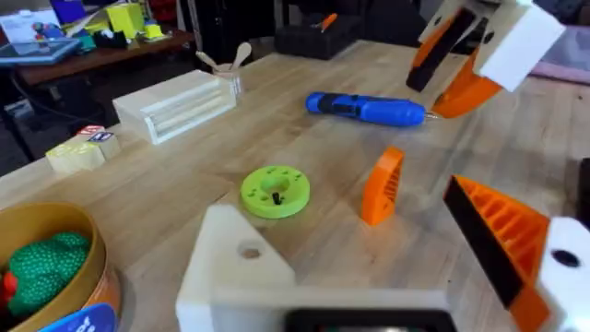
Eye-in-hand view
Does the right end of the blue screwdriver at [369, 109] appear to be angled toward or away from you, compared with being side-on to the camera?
toward me
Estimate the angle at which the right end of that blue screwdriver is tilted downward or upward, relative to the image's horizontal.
downward by 9 deg
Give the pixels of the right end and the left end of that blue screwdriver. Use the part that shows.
[437, 119] and [305, 99]
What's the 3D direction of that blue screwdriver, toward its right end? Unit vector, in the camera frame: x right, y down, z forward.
x=0.90, y=0.22, z=-0.39
